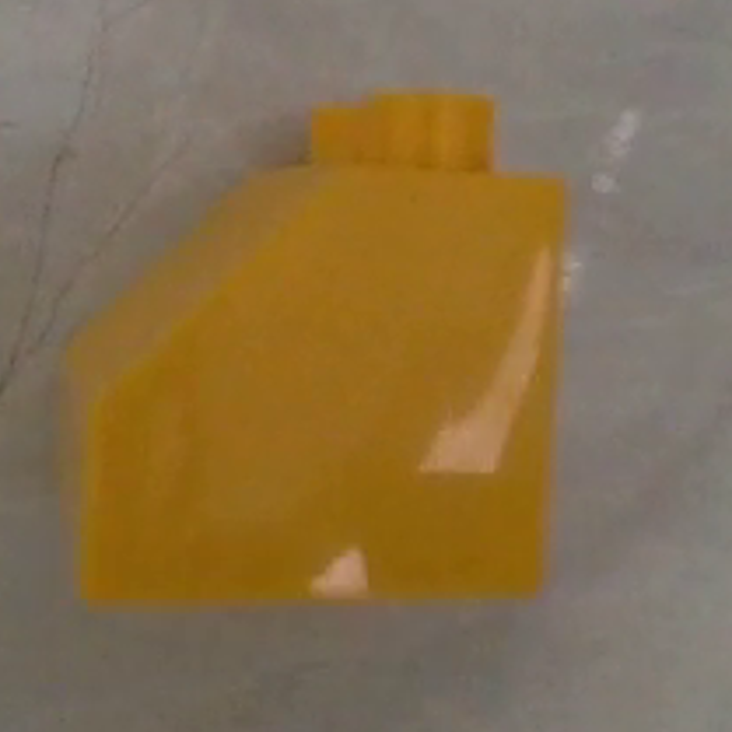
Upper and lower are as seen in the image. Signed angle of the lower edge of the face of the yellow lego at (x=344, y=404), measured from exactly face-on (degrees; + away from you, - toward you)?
9
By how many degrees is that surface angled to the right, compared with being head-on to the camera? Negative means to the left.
15
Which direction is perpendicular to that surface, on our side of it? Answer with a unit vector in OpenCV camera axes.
[0.27, 0.12, -0.96]
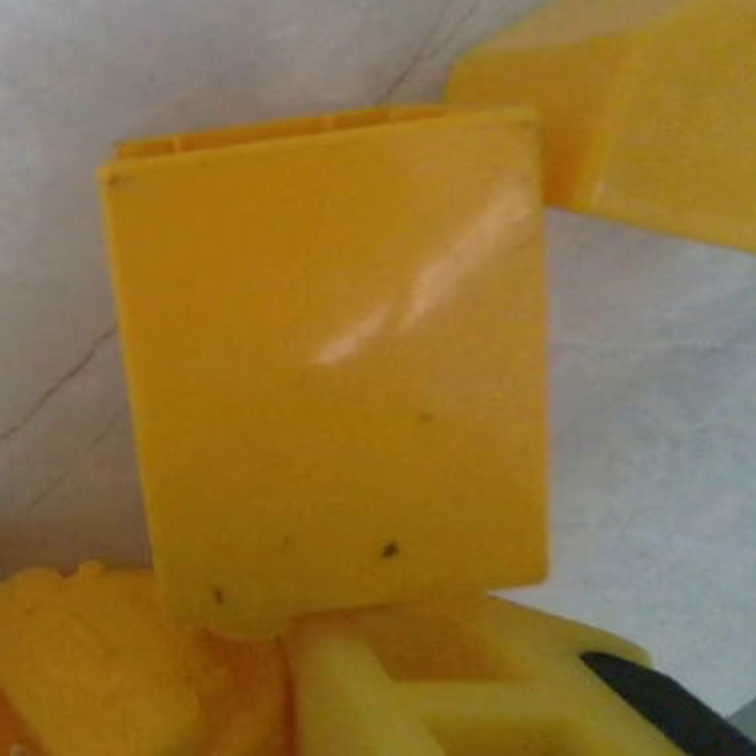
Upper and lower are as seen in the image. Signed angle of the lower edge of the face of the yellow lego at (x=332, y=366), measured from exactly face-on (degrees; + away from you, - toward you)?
18
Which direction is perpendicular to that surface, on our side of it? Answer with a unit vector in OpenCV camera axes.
[0.27, 0.31, -0.91]
